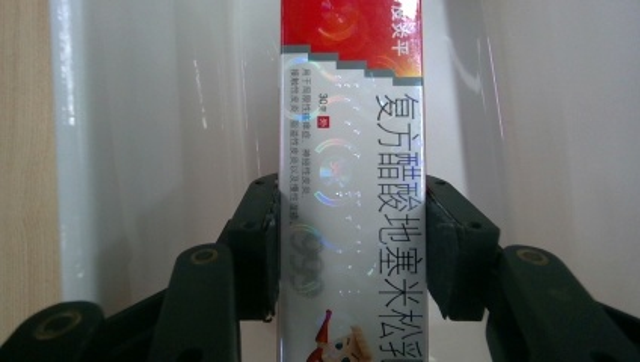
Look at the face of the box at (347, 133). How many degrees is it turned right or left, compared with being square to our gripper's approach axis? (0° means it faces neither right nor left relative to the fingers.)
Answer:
0 degrees
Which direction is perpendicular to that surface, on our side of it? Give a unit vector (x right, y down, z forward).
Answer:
(0.01, -0.02, -1.00)
